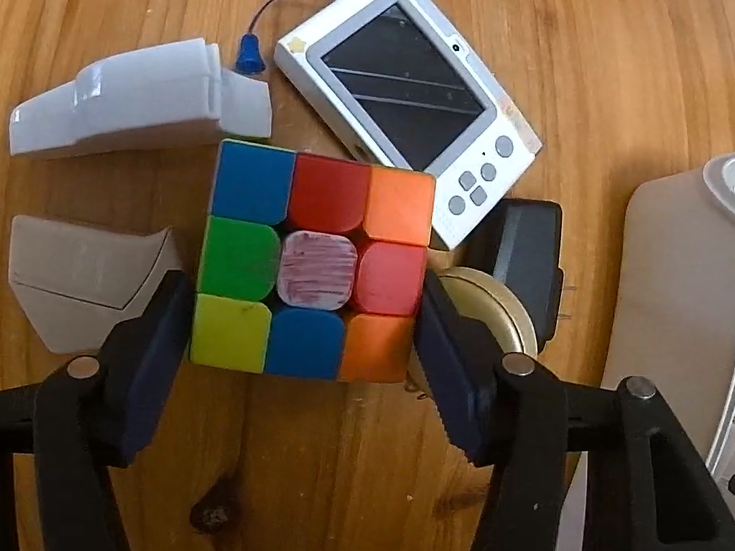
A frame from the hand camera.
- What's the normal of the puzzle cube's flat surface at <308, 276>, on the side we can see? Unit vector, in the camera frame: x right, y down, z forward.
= x=0.28, y=0.14, z=-0.95
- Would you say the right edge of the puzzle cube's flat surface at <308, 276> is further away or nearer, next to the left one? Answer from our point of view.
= Further away
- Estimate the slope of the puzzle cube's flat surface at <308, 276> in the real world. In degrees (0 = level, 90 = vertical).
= 1°
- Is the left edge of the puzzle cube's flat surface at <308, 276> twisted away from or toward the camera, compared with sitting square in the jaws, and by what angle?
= 6° toward the camera
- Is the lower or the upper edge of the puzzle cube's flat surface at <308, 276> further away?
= The lower edge
